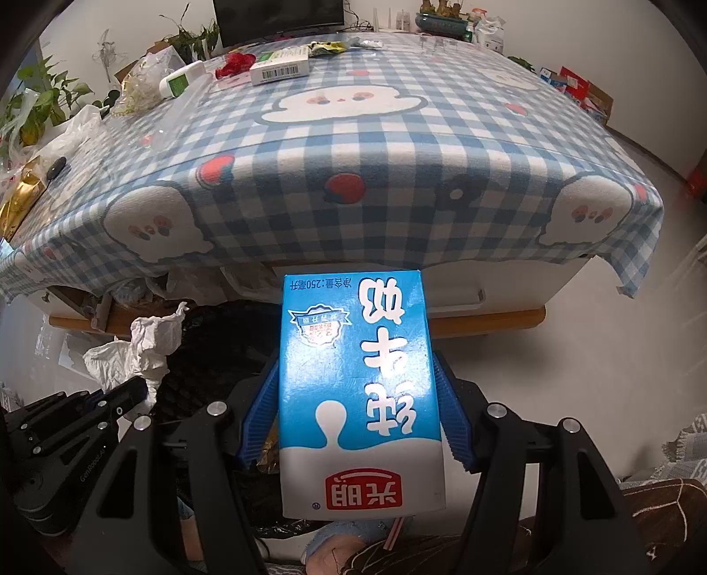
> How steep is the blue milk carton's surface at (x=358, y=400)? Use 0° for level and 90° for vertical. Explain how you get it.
Normal (right, down, forward): (-0.01, -0.47, -0.88)
Up: (-0.04, -0.49, -0.87)
Result: 2°.
